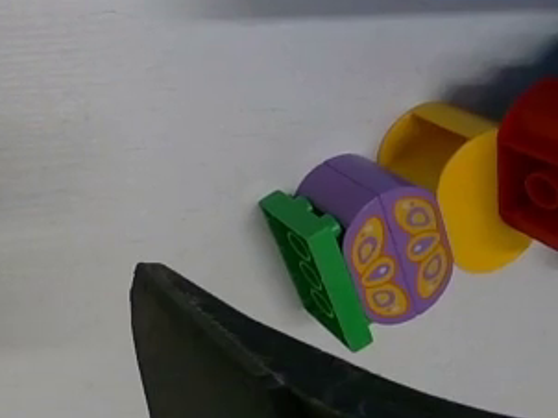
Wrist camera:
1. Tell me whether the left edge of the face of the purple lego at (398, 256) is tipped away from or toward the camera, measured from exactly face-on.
toward
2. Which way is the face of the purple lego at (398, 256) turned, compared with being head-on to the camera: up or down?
down
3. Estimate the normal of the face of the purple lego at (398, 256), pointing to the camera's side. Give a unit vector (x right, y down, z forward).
x=0.52, y=0.44, z=-0.74
